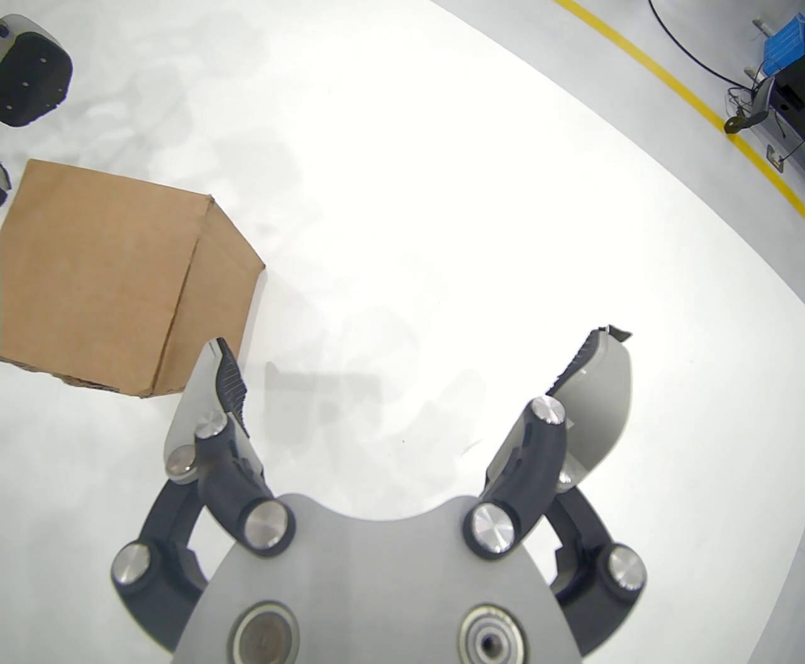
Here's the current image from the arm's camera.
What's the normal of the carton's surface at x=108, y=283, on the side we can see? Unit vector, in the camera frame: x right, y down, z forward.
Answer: [0.17, -0.10, -0.98]
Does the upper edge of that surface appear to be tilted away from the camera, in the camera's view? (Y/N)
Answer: Y
